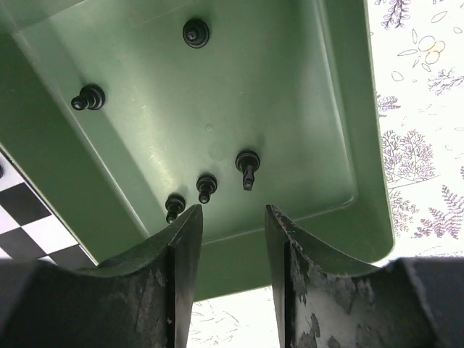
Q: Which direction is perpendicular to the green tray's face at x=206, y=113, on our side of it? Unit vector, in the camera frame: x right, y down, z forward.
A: [-0.03, 0.47, -0.88]
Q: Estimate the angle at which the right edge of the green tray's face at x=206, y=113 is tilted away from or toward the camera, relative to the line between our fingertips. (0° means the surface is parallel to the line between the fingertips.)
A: 1 degree toward the camera
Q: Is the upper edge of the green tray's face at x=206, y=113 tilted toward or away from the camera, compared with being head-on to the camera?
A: toward the camera
